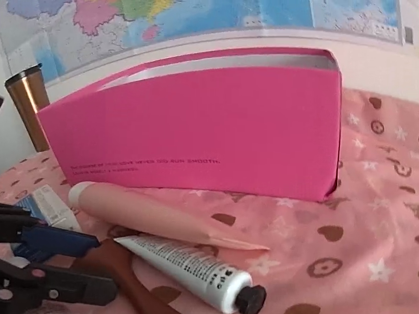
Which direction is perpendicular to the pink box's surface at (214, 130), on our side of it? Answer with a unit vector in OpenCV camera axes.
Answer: x=-0.35, y=0.45, z=-0.82
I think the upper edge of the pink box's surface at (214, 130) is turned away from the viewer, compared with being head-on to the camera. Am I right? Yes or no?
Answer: no
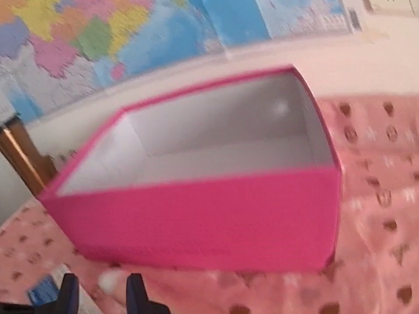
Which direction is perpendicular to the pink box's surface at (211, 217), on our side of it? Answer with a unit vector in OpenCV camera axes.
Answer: x=-0.18, y=0.55, z=-0.82
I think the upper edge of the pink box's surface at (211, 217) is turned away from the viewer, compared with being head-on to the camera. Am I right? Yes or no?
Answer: no
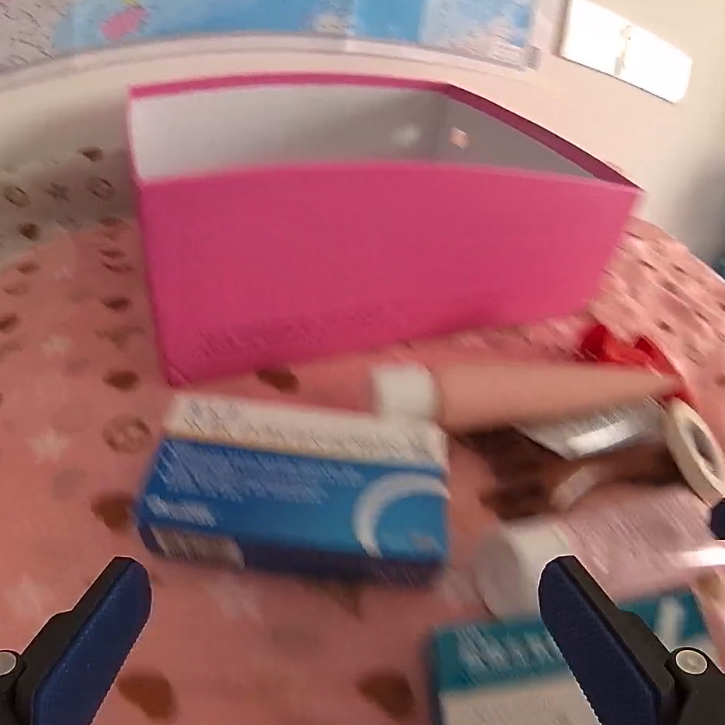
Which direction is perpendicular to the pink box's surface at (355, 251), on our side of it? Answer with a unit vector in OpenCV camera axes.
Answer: x=0.39, y=0.66, z=-0.64
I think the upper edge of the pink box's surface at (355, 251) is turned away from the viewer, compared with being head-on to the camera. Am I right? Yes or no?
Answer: no
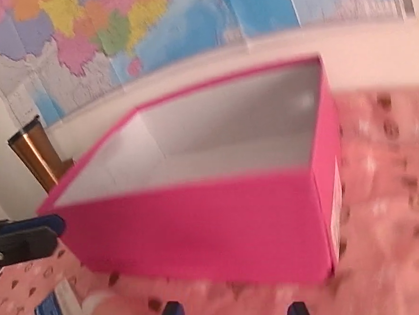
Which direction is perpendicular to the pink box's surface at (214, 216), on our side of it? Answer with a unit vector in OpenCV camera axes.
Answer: x=-0.33, y=0.57, z=-0.75
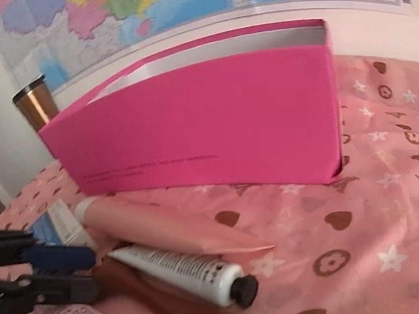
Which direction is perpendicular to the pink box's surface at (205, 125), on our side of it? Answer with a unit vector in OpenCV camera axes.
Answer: x=-0.34, y=0.57, z=-0.75
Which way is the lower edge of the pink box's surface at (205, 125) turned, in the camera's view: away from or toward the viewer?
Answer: away
